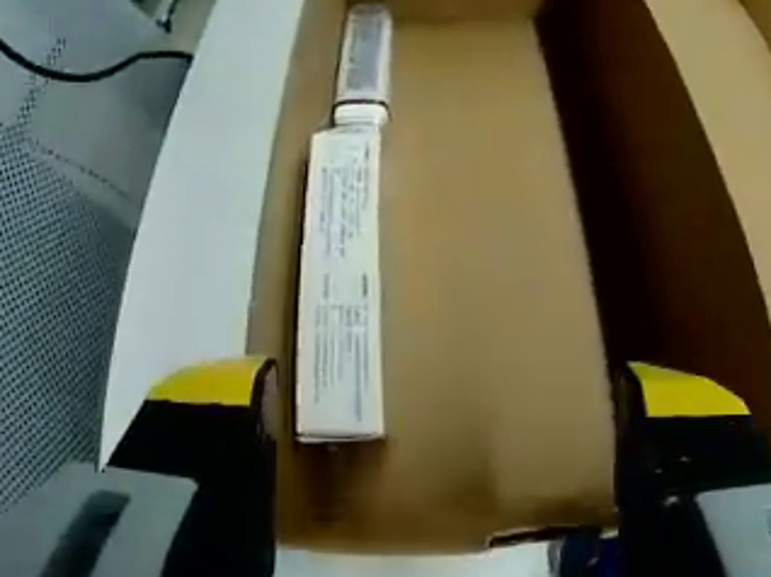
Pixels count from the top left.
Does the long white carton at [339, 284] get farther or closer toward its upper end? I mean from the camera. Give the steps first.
Ends: upper [345, 125]; lower [340, 443]
Axis, lower to upper (right, down, forward): x=-0.02, y=-0.94, z=0.34
Result: Farther
